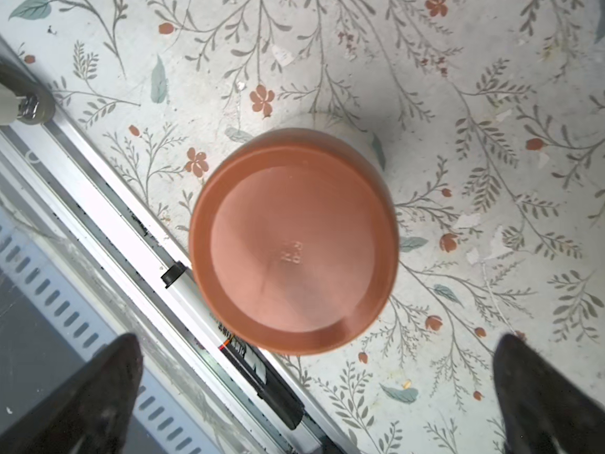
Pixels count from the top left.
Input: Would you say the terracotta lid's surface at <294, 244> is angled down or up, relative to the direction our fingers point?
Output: up
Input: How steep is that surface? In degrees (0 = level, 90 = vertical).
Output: 2°
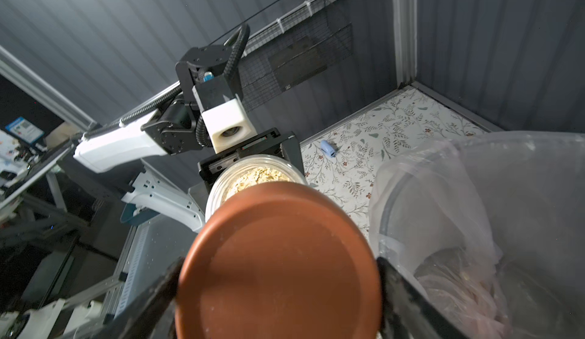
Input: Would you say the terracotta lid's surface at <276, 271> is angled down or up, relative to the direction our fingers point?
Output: up
